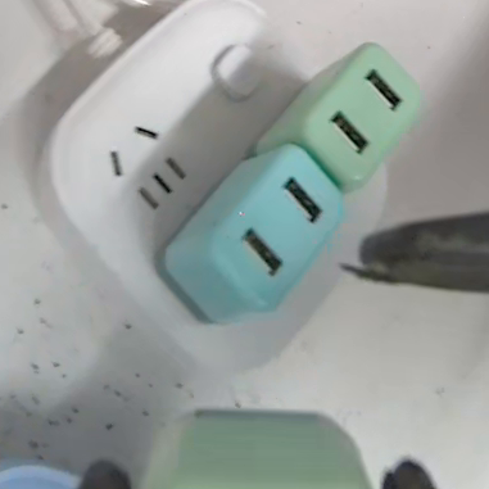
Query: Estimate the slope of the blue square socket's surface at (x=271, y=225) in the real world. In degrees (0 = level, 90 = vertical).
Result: 4°.
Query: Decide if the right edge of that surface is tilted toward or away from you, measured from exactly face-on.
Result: Away.
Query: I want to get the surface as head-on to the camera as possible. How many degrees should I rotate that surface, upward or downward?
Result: Turn it 6° down.
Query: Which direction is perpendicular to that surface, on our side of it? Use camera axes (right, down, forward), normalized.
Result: [0.41, -0.08, -0.91]
